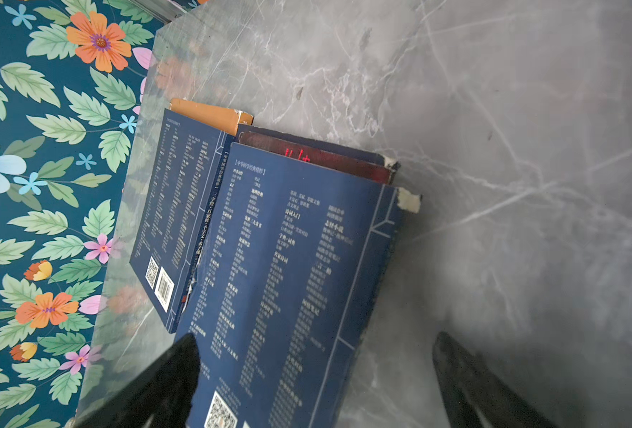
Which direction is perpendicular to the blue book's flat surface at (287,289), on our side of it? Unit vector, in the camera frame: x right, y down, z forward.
x=-0.58, y=-0.11, z=-0.81
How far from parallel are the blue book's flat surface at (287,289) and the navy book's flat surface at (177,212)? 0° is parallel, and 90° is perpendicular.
2 deg
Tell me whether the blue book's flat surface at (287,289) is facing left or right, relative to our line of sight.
left
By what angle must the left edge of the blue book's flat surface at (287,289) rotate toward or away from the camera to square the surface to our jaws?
turn it 37 deg toward the camera
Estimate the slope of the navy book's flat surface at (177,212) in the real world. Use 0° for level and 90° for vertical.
4 deg
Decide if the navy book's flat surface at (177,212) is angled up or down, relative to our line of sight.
up
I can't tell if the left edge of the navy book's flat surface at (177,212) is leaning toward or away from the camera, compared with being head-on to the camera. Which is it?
away from the camera
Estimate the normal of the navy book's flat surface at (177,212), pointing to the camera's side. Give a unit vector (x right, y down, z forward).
x=-0.56, y=-0.09, z=-0.83
